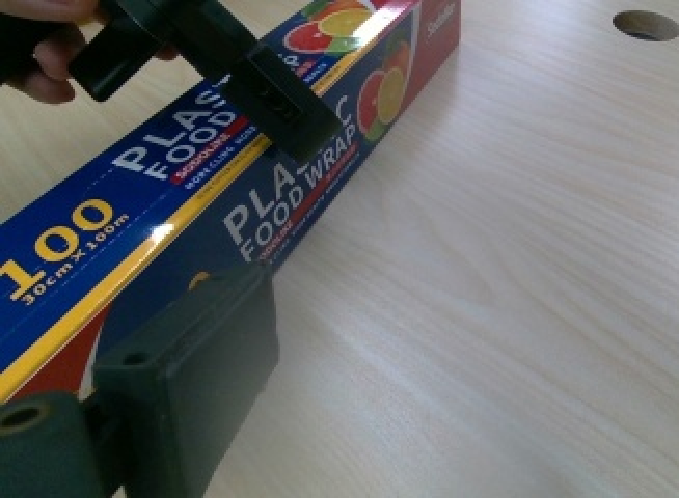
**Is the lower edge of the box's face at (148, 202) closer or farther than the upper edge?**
Closer

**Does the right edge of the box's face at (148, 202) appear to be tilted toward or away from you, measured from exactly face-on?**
Toward me

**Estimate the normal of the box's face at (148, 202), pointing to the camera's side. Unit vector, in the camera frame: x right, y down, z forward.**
[-0.13, -0.61, -0.78]

